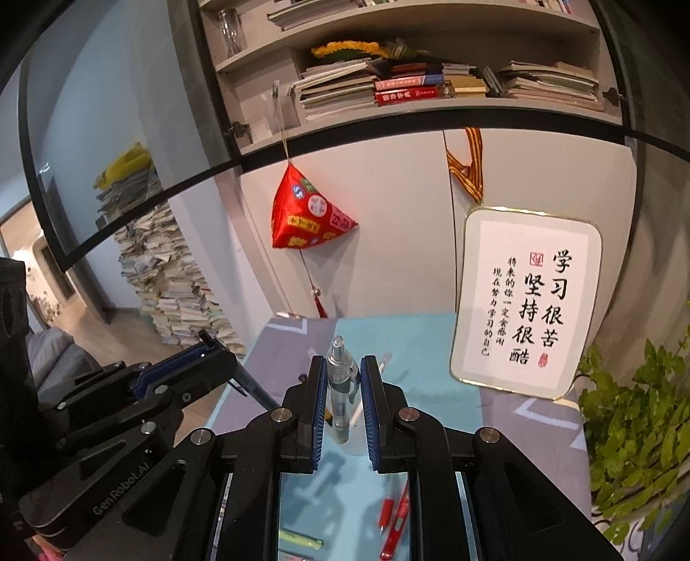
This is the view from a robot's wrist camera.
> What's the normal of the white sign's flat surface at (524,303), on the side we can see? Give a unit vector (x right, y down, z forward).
x=-0.57, y=0.16, z=-0.81
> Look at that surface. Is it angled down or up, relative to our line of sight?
Down
